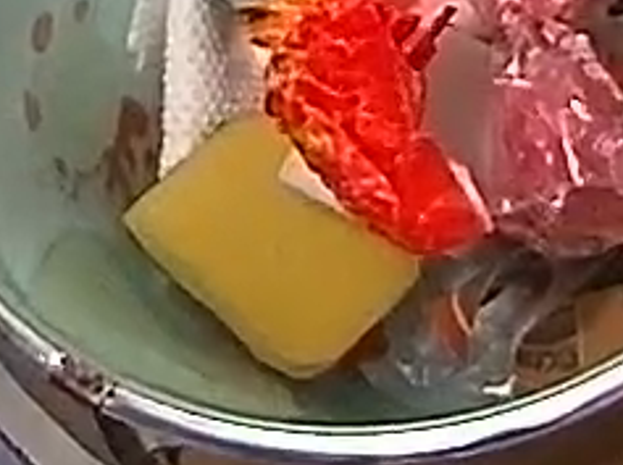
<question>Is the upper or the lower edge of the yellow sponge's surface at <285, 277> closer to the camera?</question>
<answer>the upper edge</answer>
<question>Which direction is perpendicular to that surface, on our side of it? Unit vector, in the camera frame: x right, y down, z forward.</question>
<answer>(0.02, 0.27, -0.96)</answer>
